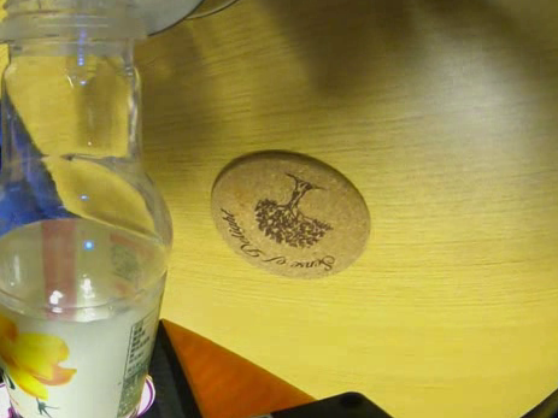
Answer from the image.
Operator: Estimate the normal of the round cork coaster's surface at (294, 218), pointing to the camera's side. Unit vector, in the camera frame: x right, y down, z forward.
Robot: [-0.27, 0.63, -0.72]
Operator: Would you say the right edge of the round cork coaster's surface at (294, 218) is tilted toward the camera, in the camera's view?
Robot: yes
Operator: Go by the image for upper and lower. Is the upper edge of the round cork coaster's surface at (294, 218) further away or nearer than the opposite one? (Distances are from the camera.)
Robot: nearer
